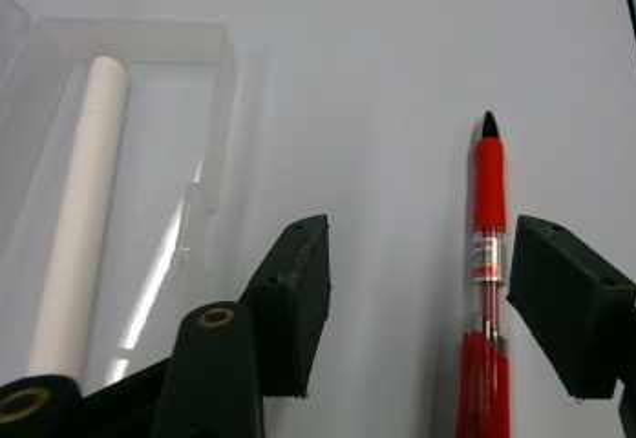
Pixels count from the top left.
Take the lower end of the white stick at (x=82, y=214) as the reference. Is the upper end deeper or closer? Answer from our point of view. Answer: Deeper
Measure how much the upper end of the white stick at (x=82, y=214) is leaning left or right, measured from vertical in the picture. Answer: Right by 10 degrees
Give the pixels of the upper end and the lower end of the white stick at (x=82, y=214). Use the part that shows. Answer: (x=109, y=58) and (x=53, y=381)
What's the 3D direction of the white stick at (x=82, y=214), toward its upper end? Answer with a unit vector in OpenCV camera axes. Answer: x=-0.07, y=-0.91, z=0.40
